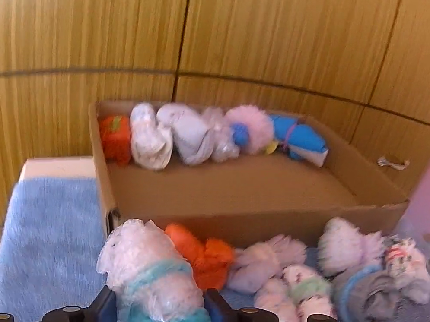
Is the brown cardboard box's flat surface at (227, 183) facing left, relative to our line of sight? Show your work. Normal (right, down, forward): x=0.21, y=-0.85, z=-0.49
Result: No
